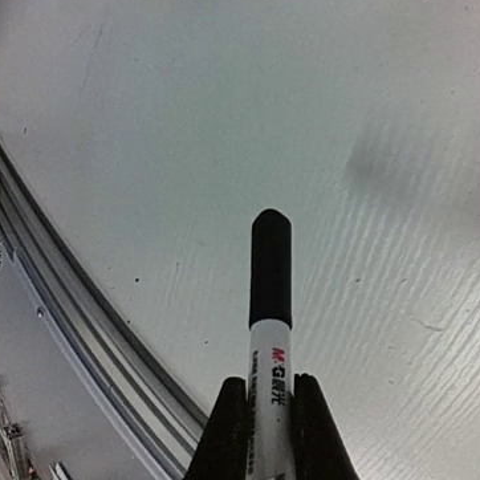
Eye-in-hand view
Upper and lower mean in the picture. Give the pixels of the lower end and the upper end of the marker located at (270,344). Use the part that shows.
(268,479) and (272,210)
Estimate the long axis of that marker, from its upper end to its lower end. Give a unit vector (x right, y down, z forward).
x=-0.07, y=0.62, z=-0.78
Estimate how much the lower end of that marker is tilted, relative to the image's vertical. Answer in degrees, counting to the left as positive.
1
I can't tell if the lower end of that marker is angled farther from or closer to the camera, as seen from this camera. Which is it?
Closer.
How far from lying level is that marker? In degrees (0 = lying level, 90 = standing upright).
45°.
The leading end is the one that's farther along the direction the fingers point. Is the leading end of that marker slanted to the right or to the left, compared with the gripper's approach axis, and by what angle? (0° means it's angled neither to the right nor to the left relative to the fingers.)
Right by 1°.
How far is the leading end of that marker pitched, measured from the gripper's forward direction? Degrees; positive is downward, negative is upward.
-3
